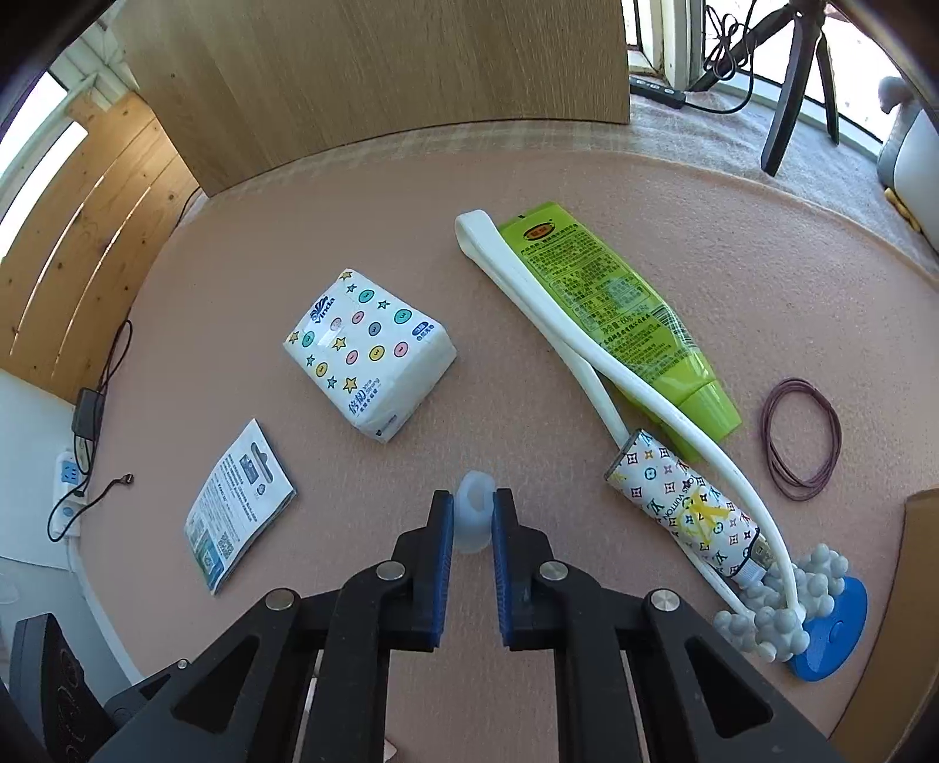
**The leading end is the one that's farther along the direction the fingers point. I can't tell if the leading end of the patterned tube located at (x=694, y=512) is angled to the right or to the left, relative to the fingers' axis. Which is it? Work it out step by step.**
Ends: left (x=620, y=449); right (x=763, y=576)
Axis, right to left (right, down, forward): [-0.74, -0.59, 0.33]
Fingers: [0.00, -0.19, 0.98]
Result: Left

